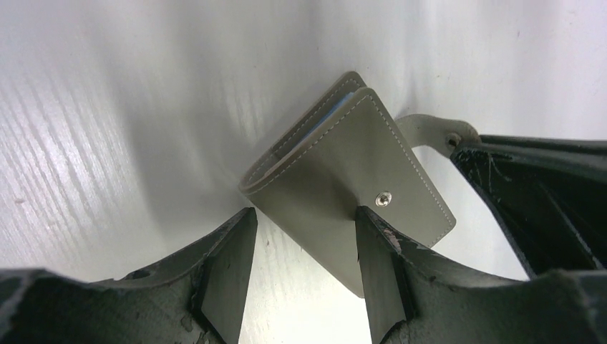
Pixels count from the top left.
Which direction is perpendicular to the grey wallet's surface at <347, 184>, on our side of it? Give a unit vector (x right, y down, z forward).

(0.25, 0.41, -0.88)

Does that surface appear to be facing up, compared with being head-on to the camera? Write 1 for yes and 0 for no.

0

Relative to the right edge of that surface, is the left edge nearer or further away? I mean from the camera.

nearer

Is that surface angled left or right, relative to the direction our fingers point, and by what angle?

right by 16°

